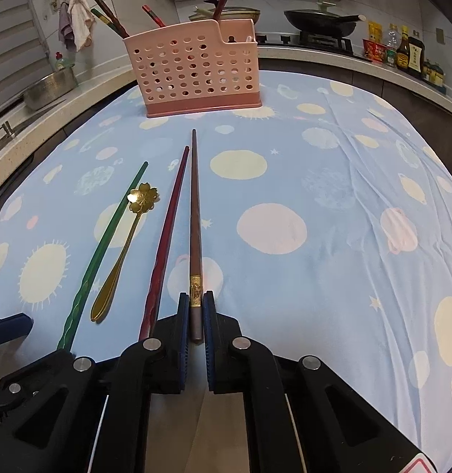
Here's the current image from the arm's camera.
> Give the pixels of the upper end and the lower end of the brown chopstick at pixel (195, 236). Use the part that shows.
(194, 129) and (196, 343)
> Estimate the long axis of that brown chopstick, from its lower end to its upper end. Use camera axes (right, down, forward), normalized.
[-0.09, -0.77, 0.63]
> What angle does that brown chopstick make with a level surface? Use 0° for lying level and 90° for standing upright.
2°
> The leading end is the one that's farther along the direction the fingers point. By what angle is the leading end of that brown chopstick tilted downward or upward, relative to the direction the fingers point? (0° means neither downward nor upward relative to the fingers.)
up by 38°
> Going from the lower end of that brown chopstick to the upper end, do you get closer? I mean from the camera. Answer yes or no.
no
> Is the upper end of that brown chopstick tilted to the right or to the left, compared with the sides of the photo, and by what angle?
left by 1°
